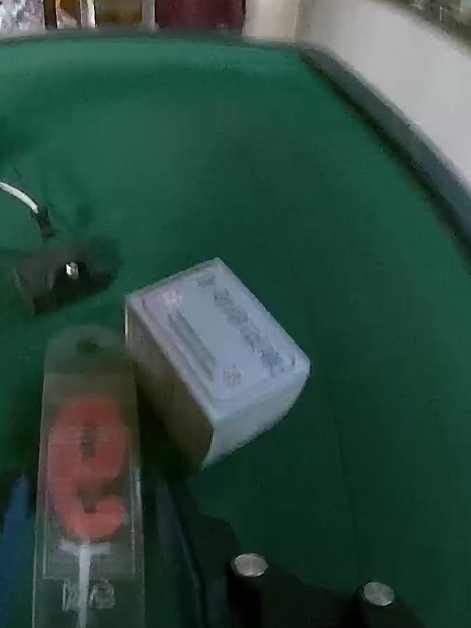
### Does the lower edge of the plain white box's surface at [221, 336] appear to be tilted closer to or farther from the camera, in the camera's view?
closer to the camera

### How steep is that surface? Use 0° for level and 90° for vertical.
4°

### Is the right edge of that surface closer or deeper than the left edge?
deeper

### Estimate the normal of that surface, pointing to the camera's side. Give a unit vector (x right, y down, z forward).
(0.28, -0.65, -0.71)

